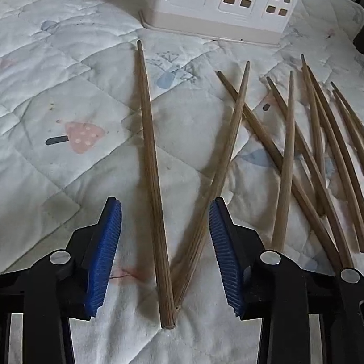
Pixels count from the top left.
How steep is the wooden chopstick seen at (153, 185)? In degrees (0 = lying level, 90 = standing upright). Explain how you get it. Ends: upper (139, 39); lower (170, 328)
Axis, lower to upper (right, down, forward): [-0.15, -0.85, 0.51]
Up: [0.25, -0.53, -0.81]
Result: 0 degrees
